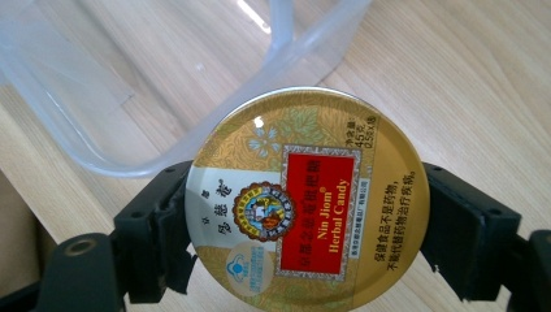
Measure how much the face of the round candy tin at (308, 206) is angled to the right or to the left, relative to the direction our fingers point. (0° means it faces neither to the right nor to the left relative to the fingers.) 4 degrees left
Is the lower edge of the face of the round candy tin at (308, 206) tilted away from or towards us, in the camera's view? Away
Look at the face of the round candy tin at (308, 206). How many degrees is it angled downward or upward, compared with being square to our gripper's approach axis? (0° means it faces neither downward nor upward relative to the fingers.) 9 degrees up
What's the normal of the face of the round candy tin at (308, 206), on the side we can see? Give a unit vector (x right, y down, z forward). (-0.06, 0.16, -0.98)
